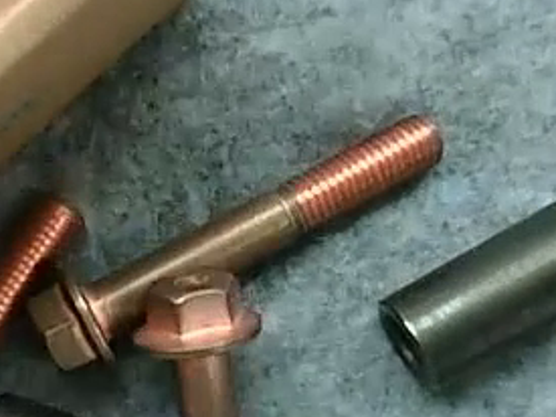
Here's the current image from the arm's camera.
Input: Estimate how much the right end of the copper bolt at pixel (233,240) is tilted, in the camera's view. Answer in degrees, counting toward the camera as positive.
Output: -12
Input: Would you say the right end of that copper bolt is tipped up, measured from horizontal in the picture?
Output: Yes.
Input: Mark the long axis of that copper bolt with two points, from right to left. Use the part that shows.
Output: (441,137) and (40,334)
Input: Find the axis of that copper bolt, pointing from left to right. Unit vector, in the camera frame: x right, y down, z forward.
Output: (0.87, -0.41, 0.26)
